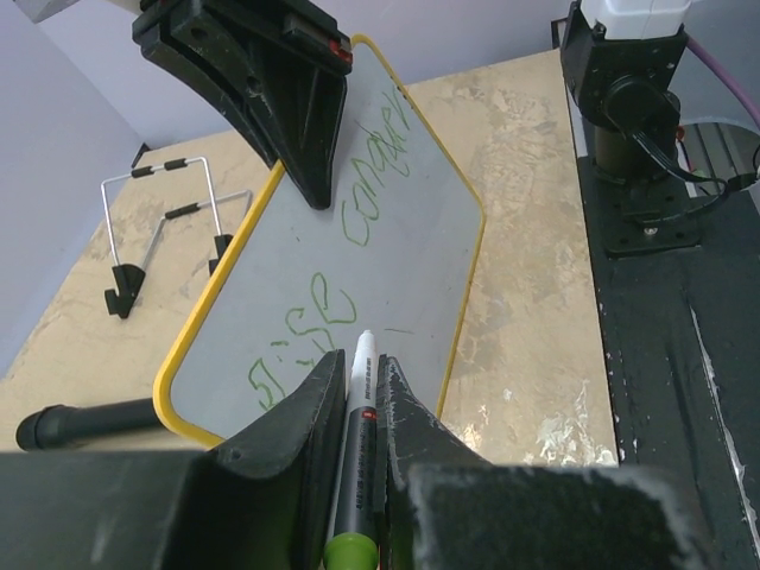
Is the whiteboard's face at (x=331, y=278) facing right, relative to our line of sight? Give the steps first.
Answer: Normal (right, down, forward): (0.77, -0.11, -0.63)
Result: yes
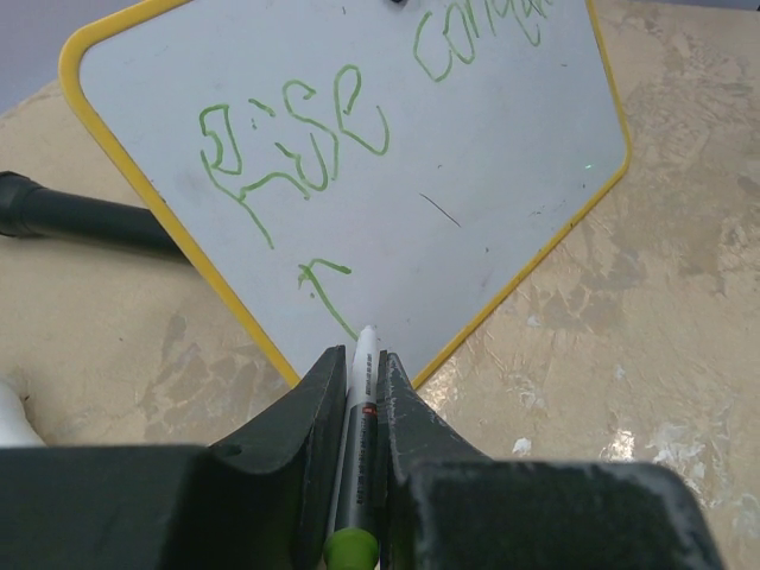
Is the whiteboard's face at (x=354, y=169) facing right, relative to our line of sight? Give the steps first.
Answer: Normal (right, down, forward): (0.52, 0.09, -0.85)
Result: yes
